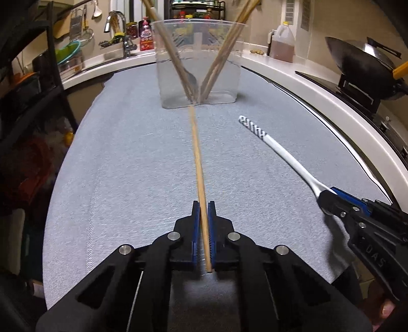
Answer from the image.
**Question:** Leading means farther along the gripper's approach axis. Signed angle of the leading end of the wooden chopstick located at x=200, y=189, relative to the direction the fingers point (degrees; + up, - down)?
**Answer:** 31

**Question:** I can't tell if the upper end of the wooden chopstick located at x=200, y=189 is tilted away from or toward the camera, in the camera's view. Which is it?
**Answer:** away

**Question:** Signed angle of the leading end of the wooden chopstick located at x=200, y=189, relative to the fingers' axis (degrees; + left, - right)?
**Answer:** 6

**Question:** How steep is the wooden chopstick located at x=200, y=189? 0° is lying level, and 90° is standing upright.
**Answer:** 1 deg

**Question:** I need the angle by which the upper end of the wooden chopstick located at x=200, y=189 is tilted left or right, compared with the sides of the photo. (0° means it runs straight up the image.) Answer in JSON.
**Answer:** {"direction": "left", "degrees": 6}

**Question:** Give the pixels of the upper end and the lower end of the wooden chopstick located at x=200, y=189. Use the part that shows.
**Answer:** x=192, y=105 and x=210, y=272

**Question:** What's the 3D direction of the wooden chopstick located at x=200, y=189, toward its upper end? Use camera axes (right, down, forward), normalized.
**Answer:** (-0.10, -0.72, 0.69)

